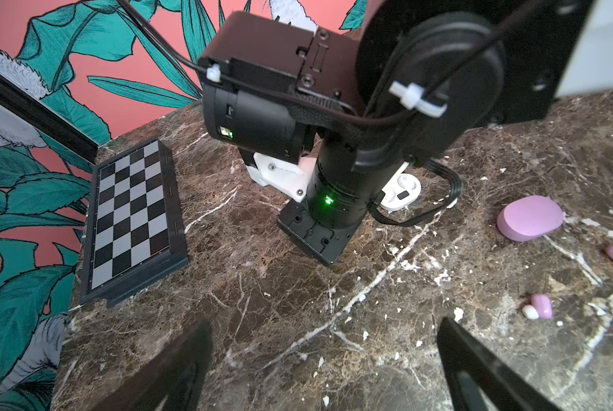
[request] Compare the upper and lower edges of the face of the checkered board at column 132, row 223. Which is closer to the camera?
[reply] lower
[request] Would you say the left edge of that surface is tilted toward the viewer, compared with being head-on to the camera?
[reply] no
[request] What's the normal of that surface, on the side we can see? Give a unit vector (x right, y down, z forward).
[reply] [-0.24, -0.47, -0.85]
